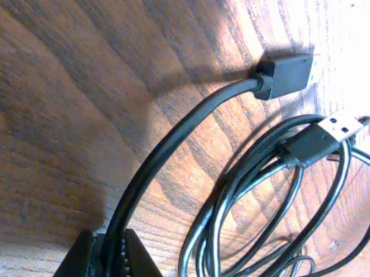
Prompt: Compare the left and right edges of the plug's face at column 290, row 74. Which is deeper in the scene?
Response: The right edge.

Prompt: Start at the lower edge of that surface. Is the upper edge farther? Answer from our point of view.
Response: No.

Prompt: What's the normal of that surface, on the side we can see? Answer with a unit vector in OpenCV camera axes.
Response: (0.70, 0.41, -0.58)

